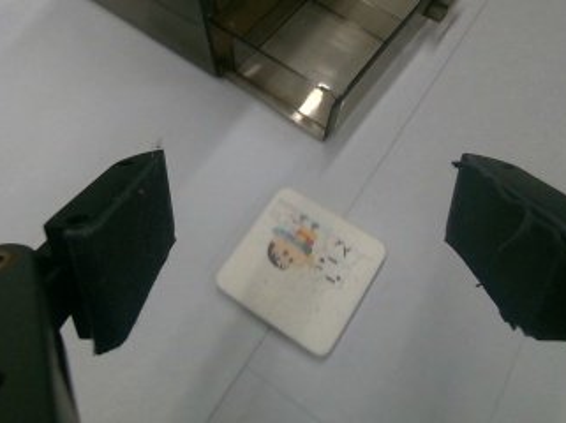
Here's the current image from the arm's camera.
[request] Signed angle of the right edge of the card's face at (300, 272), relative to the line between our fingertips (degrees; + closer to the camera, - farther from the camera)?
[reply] 0
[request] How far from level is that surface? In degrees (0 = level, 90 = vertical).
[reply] 1°
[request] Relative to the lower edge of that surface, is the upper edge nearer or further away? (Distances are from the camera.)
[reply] further away
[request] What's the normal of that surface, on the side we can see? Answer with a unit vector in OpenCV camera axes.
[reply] (-0.01, -0.37, -0.93)
